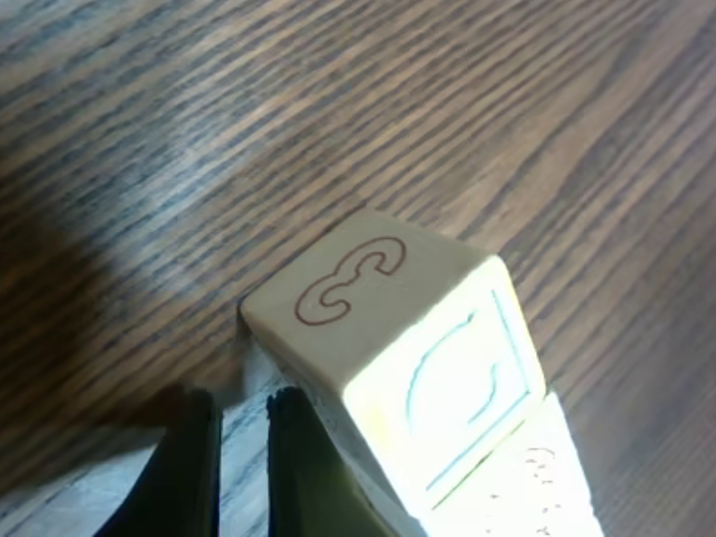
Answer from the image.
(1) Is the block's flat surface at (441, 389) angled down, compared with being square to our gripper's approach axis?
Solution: no
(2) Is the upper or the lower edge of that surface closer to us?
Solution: the upper edge
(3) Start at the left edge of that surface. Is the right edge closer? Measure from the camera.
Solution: no
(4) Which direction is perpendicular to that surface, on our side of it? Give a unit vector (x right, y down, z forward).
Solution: [0.53, 0.27, -0.81]
